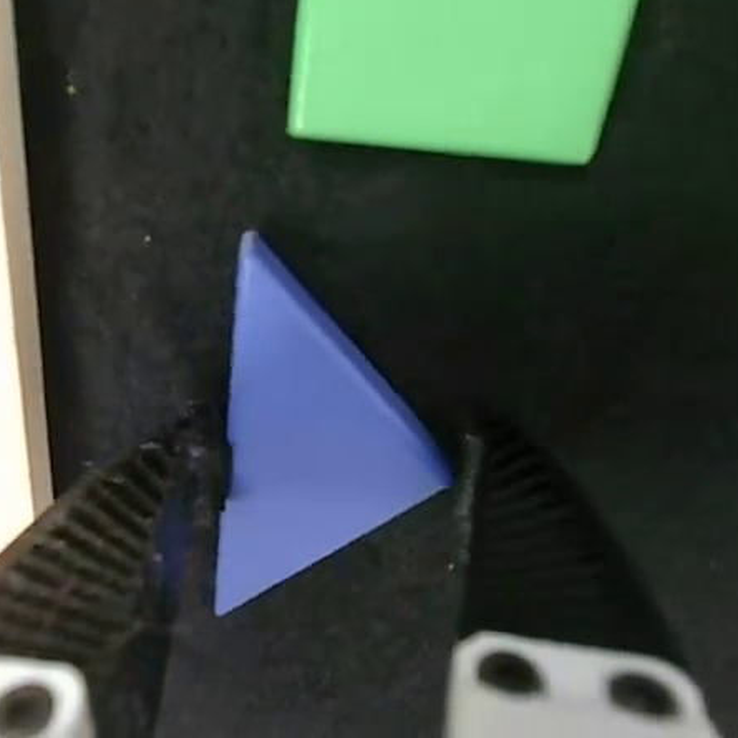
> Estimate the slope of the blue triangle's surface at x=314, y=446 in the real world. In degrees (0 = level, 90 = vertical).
2 degrees
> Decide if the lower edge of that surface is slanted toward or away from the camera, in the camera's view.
away
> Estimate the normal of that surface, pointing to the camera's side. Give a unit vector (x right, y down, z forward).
(0.01, 0.54, -0.84)
